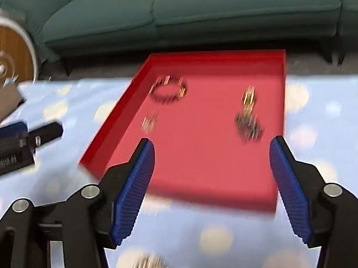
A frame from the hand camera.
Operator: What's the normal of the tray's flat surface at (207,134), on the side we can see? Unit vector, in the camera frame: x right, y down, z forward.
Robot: [-0.28, -0.63, -0.73]
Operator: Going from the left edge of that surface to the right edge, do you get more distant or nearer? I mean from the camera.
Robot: nearer
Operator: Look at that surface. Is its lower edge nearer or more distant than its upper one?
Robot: nearer
